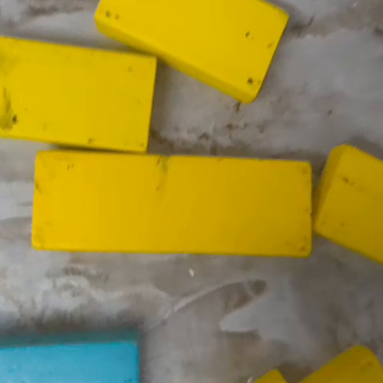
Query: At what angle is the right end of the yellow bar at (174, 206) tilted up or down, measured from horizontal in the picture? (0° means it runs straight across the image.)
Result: Down by 3°
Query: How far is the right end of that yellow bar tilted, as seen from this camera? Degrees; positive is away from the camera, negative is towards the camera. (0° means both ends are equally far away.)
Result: 3
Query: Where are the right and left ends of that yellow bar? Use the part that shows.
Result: (311, 213) and (33, 199)
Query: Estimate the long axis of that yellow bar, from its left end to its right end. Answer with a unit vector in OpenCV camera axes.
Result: [1.00, 0.05, 0.08]
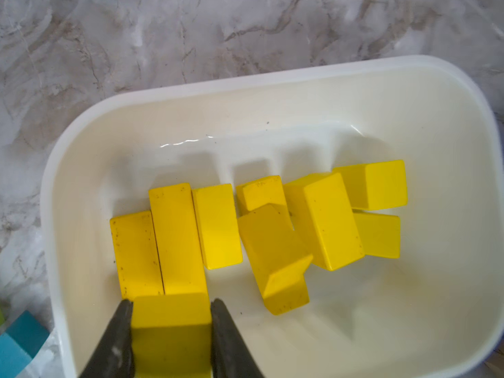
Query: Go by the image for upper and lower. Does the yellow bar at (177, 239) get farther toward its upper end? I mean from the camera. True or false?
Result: False
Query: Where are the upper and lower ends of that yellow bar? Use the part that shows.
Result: (168, 185) and (186, 298)
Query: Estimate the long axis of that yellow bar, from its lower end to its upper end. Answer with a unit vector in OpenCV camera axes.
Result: [-0.15, -0.99, -0.09]
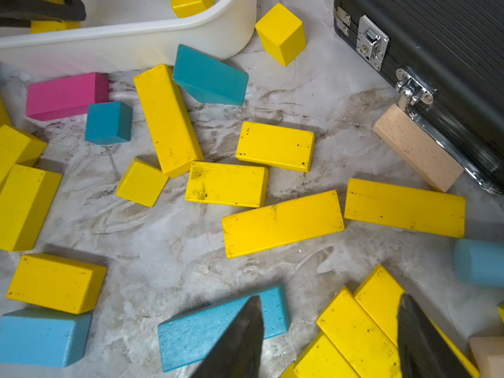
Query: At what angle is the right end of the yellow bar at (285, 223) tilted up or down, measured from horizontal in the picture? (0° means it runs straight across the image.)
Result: Up by 16°
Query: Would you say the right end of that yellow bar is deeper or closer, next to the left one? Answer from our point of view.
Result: Closer
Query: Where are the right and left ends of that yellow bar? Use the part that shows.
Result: (340, 207) and (224, 241)
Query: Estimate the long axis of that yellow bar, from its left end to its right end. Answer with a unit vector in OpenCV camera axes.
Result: [0.93, -0.24, -0.26]
